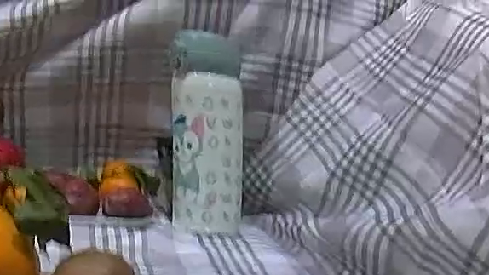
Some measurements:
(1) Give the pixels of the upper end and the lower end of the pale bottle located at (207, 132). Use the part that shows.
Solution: (203, 31) and (206, 234)
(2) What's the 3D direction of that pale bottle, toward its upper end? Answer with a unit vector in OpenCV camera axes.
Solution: x=0.07, y=-1.00, z=0.03
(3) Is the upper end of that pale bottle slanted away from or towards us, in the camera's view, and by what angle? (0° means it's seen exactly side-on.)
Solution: away by 2 degrees
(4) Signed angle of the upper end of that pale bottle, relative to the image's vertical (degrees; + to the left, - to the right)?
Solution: 1
